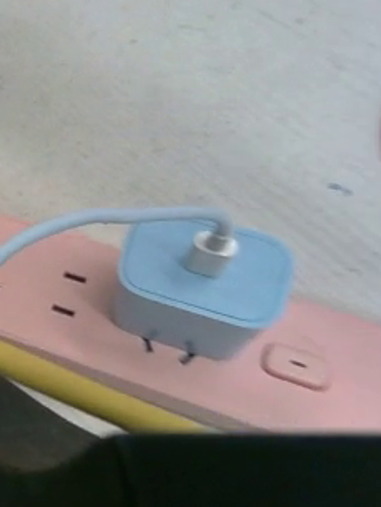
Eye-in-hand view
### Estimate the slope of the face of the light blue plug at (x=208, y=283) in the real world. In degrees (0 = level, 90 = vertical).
2°

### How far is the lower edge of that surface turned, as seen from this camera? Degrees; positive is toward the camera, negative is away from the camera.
15

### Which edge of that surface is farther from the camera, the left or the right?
the right edge

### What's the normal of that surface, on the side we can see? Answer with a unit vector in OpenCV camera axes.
[0.14, -0.29, -0.95]

